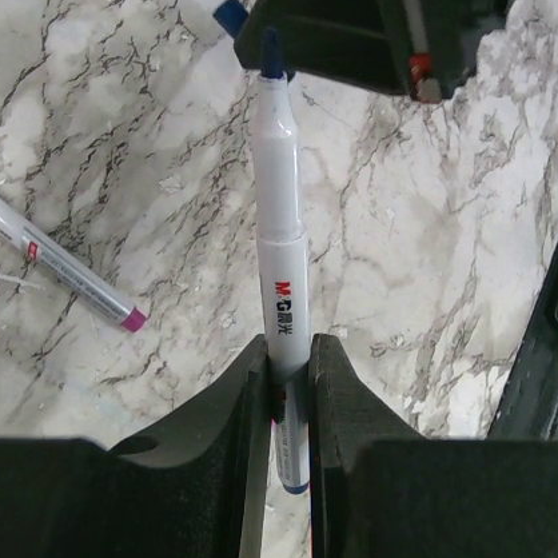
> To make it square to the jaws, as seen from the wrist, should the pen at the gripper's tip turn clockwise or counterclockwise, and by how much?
Turn it CW by 1 degree.
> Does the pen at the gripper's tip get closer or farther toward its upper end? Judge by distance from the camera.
Closer.
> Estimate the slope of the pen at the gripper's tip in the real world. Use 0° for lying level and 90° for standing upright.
28 degrees.
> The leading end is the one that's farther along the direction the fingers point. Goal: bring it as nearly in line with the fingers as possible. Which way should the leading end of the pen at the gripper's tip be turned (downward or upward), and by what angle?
Turn it down by 73 degrees.
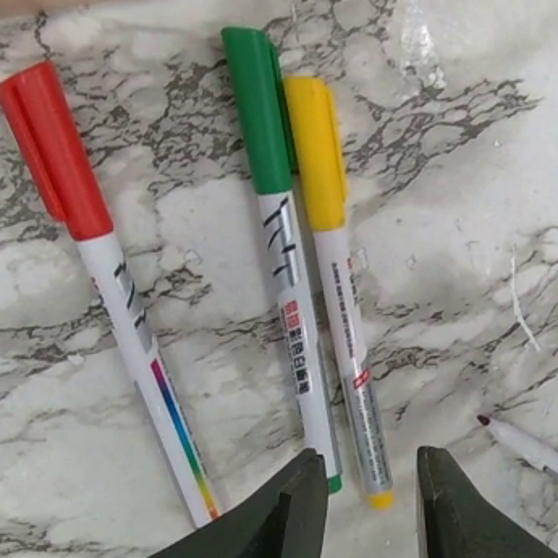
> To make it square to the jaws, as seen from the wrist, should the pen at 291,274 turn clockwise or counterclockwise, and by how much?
Turn it CW by 7 degrees.
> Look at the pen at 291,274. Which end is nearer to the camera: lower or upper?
Upper.
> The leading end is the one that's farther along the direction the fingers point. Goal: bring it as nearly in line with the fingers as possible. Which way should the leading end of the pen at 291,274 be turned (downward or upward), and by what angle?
Turn it down by 62 degrees.
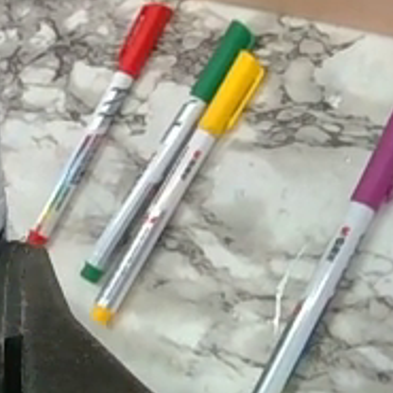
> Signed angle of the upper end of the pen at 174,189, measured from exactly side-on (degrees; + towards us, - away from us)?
-5
